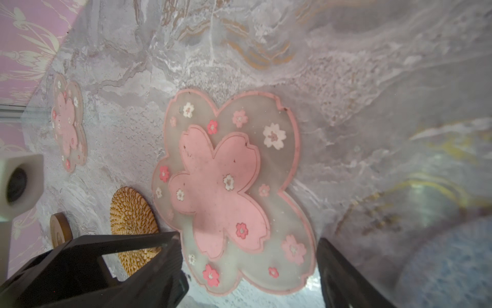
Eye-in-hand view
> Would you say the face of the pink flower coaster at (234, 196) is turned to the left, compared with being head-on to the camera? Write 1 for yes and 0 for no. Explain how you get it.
Normal (right, down, forward): [-0.52, 0.10, -0.85]
Result: 1
